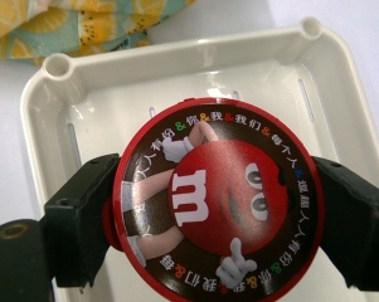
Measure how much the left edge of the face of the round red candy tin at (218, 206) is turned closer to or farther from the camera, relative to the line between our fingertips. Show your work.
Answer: Normal (right, down, forward): [0.09, -0.16, -0.98]
Line between the fingertips: [1.00, 0.01, 0.03]
Result: 3° closer.
